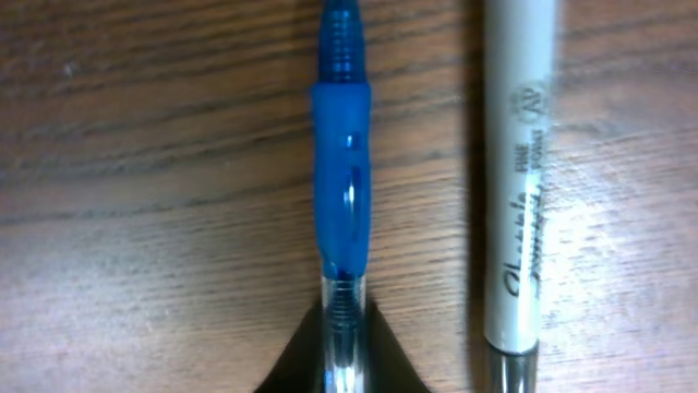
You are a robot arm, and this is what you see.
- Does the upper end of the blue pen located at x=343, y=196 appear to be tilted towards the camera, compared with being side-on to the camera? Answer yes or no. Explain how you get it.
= Ends: upper x=343, y=0; lower x=343, y=392
Axis, lower to upper (right, down, forward): (0.00, -0.96, -0.29)
Result: Yes
